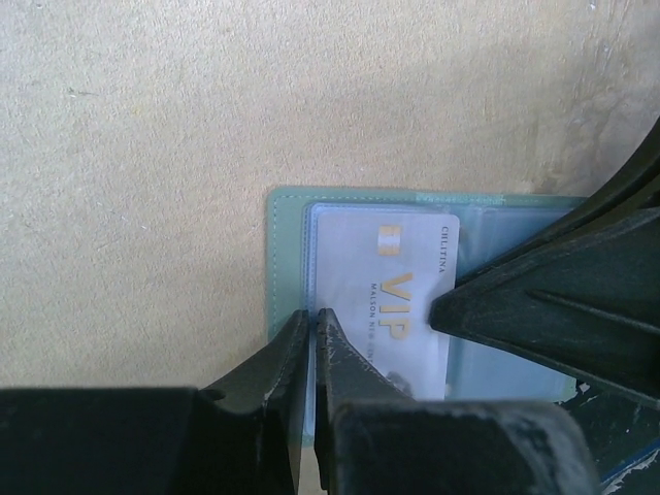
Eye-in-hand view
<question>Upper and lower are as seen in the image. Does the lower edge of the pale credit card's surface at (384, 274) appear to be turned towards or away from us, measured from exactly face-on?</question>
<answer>away from us</answer>
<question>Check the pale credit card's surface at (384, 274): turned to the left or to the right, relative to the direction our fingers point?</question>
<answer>to the right</answer>
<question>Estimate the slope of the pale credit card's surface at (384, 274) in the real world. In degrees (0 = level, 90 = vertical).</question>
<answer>7°</answer>
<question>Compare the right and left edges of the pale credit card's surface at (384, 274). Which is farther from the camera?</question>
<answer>the right edge</answer>
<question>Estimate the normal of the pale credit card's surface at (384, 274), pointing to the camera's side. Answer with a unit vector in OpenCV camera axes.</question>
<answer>[0.19, 0.14, -0.97]</answer>
